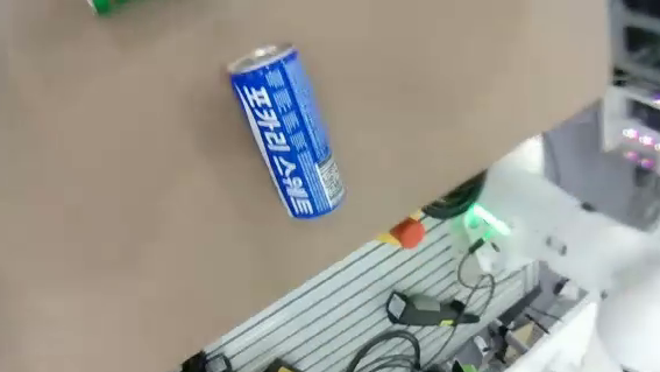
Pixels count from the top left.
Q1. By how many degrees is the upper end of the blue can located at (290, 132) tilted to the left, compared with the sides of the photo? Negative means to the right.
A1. 20

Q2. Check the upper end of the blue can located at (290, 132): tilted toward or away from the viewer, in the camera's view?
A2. toward

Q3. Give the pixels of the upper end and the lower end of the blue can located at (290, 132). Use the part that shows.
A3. (259, 48) and (320, 215)

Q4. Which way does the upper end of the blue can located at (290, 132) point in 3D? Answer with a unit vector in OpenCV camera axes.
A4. x=-0.27, y=-0.83, z=-0.49

